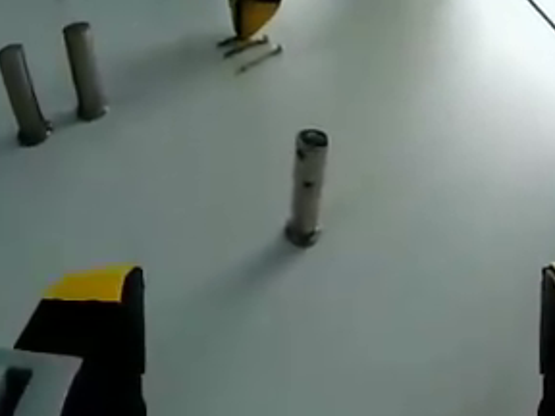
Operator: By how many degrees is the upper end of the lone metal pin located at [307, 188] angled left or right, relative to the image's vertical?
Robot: right by 6°
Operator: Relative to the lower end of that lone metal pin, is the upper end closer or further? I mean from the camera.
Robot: closer
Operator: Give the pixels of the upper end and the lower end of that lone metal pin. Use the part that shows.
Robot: [314, 129] and [301, 247]
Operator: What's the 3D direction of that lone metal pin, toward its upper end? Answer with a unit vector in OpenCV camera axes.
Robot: [0.02, -0.64, -0.77]
